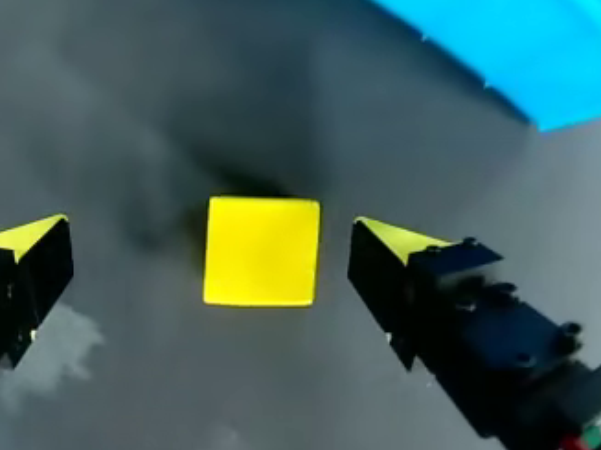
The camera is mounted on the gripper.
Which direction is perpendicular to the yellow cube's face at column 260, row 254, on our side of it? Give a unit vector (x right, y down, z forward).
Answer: x=0.20, y=0.09, z=-0.98
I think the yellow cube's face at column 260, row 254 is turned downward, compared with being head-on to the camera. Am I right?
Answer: yes
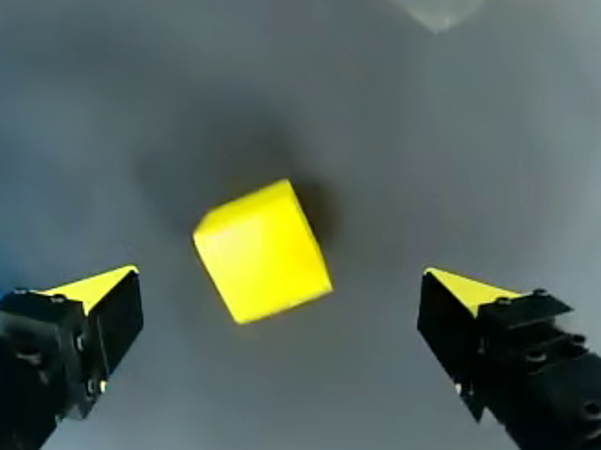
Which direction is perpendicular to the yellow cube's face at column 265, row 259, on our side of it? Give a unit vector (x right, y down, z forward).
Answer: x=0.06, y=0.26, z=-0.96
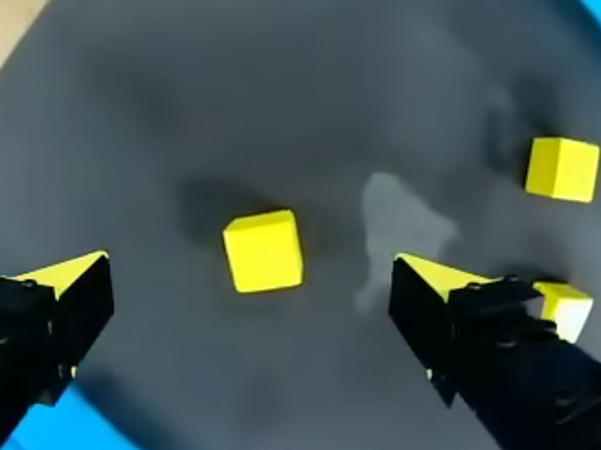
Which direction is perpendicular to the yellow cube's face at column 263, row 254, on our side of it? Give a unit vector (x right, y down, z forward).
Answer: x=0.00, y=0.25, z=-0.97
